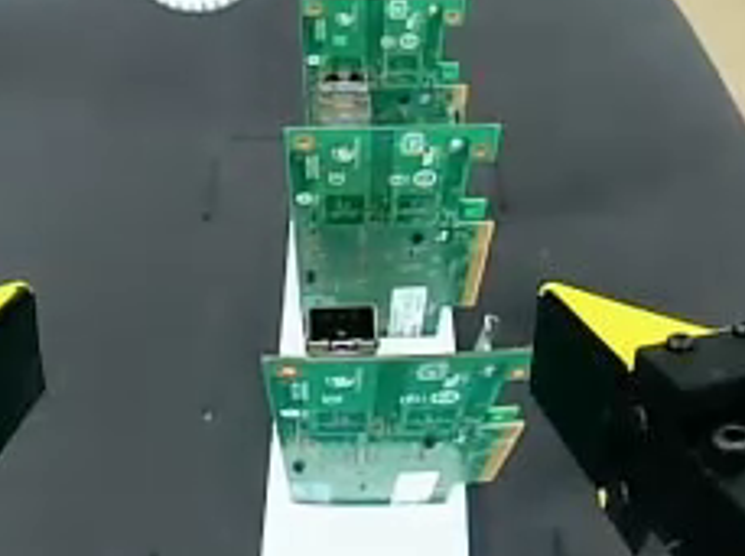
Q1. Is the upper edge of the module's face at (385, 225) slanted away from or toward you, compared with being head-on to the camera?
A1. Toward

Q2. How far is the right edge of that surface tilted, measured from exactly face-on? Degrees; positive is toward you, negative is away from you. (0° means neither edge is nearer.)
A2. -3

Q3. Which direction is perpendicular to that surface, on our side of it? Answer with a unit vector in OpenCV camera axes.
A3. [0.02, 0.80, -0.60]

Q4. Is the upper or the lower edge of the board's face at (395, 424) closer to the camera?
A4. Upper

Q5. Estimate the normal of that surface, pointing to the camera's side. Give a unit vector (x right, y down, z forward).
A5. [0.03, 0.81, -0.59]

